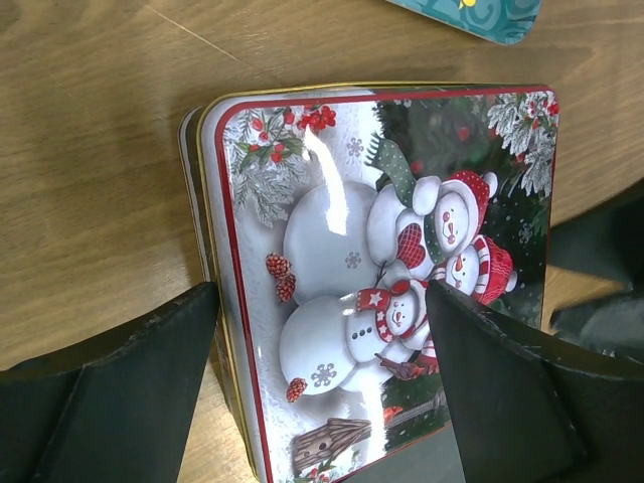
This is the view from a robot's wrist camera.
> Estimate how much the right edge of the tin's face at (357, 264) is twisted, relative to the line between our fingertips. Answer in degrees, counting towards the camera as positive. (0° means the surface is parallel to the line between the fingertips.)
-28
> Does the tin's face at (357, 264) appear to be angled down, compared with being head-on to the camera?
yes
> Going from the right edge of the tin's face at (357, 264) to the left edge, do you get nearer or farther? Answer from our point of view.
nearer
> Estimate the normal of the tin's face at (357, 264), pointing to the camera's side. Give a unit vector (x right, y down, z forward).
(0.47, 0.24, -0.85)
